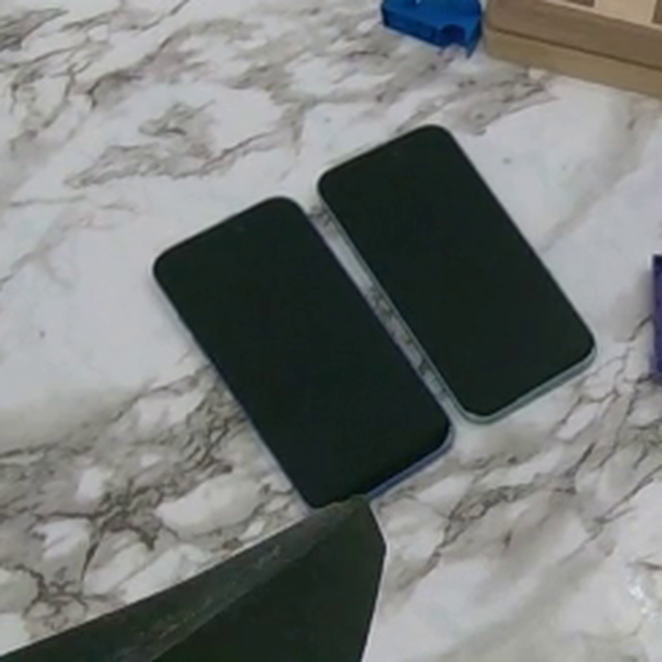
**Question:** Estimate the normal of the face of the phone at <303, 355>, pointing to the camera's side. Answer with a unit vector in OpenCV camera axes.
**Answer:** x=-0.14, y=-0.41, z=-0.90

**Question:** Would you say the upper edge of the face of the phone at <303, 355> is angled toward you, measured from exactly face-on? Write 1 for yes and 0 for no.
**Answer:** 0

